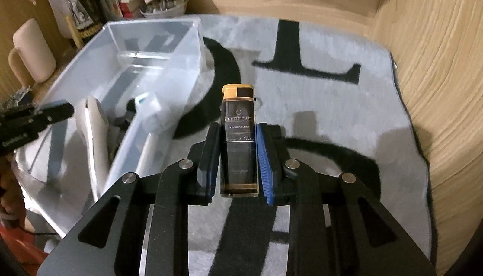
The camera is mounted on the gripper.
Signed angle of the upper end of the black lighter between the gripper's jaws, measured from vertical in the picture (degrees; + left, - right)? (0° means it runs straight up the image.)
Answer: 2
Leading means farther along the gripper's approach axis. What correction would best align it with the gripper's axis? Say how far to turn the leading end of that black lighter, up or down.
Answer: Turn it 43° down.
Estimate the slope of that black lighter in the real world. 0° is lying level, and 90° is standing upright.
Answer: 11°.
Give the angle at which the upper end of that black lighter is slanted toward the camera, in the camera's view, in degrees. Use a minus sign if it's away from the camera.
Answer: -16
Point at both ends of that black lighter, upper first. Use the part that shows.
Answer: (236, 83) and (241, 196)
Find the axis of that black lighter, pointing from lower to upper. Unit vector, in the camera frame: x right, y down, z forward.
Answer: [-0.04, -0.96, 0.27]
